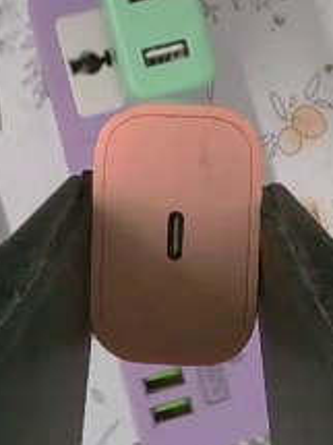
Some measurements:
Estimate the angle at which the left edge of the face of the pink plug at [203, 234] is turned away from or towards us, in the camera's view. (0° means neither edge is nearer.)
3° towards.
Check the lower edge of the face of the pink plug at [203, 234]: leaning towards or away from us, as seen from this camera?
Away.
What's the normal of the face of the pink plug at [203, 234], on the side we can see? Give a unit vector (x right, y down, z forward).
x=0.01, y=0.26, z=-0.97
